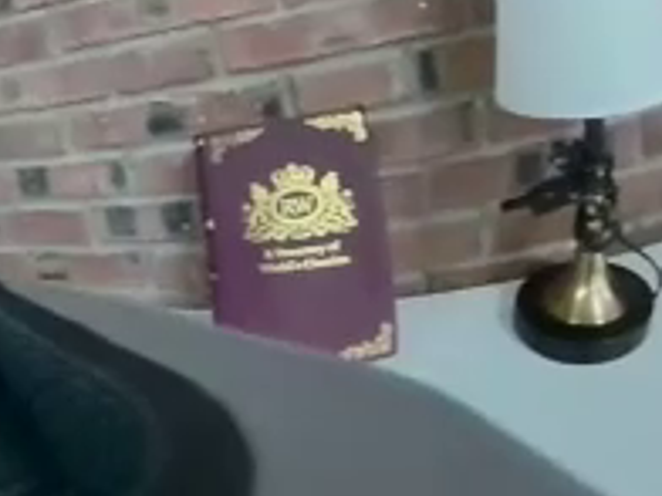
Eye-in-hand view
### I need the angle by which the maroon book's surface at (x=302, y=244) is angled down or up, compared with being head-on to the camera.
down by 2 degrees

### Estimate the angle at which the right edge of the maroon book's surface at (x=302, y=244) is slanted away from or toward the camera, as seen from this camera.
away by 4 degrees

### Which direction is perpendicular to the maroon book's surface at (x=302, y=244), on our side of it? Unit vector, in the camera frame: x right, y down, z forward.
[0.12, 0.04, -0.99]

